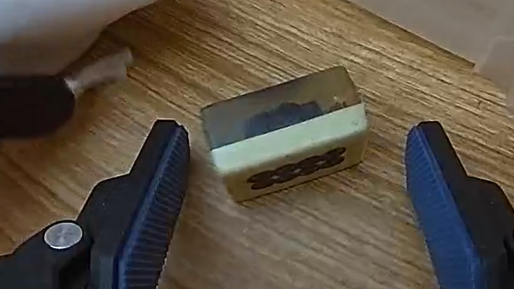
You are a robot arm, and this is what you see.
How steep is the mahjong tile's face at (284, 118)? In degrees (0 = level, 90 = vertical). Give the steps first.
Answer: Normal (right, down, forward): x=-0.11, y=-0.49, z=-0.86
Up: x=-0.09, y=-0.34, z=-0.93
Result: 10 degrees.
